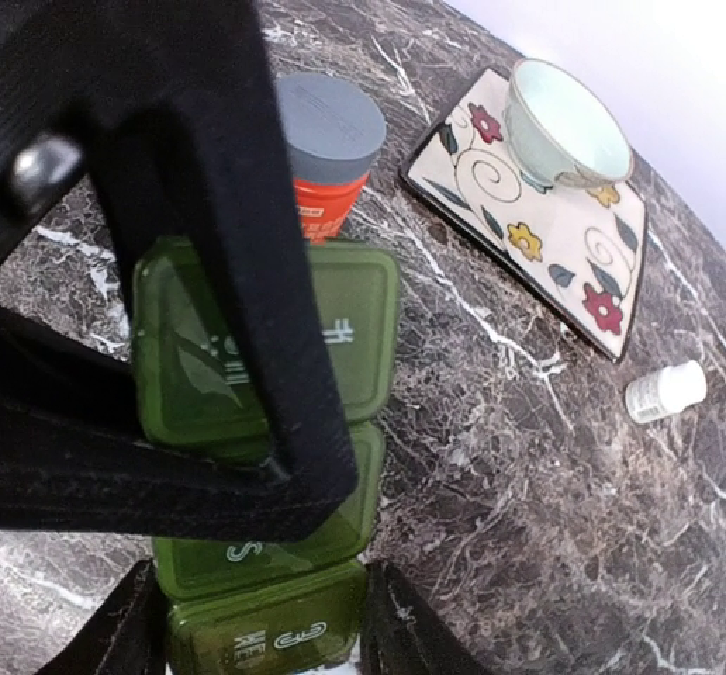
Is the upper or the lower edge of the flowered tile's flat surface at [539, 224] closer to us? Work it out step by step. Normal (right, down, forward): [0.37, -0.35, -0.86]
Result: the lower edge
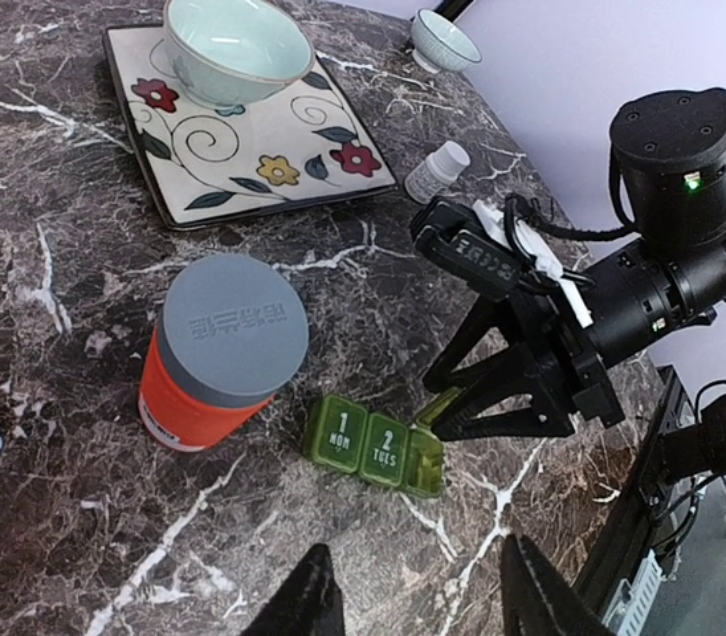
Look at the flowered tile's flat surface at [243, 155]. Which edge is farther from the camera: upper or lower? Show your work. Normal (right, down, forward): [0.52, -0.45, -0.73]
Result: the upper edge
